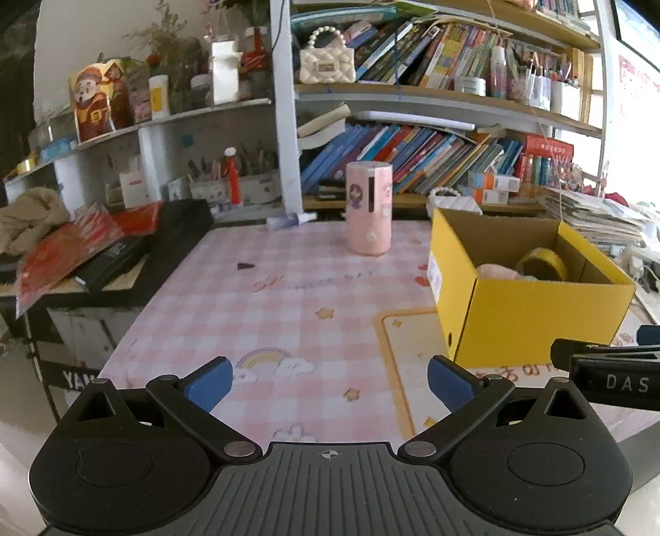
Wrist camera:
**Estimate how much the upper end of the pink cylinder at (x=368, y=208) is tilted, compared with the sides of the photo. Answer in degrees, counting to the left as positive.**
-1

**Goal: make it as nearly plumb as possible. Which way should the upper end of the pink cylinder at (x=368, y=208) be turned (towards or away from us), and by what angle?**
turn it towards us by 1 deg

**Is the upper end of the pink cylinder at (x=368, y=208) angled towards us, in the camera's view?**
yes

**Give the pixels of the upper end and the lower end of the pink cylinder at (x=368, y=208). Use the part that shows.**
(x=369, y=161) and (x=368, y=255)

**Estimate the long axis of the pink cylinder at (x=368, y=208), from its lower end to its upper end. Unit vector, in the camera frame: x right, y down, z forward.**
[-0.03, -0.89, -0.45]

